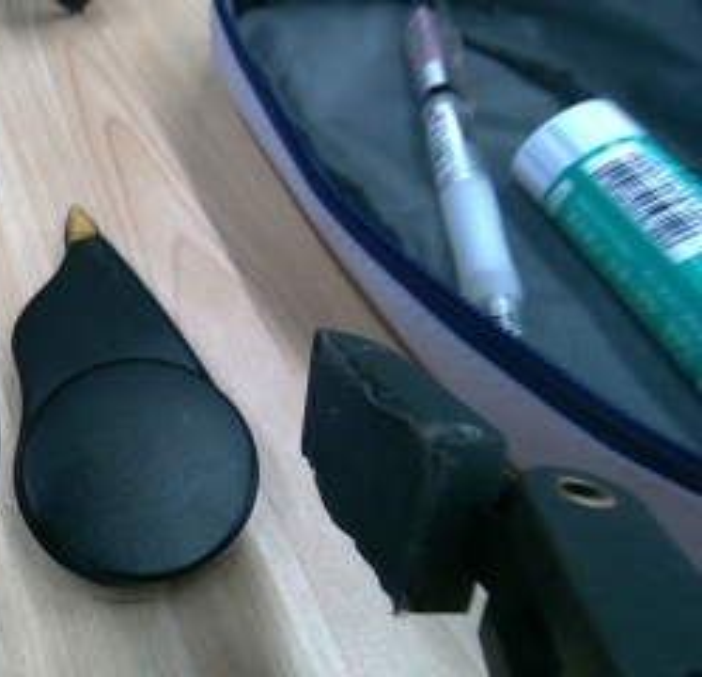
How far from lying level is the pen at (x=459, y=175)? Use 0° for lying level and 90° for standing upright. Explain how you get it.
Ends: upper (x=417, y=7); lower (x=499, y=337)
Axis, lower to upper (right, down, forward): (-0.05, -0.79, 0.61)
Up: (0.28, -0.54, -0.79)
Result: 4 deg.
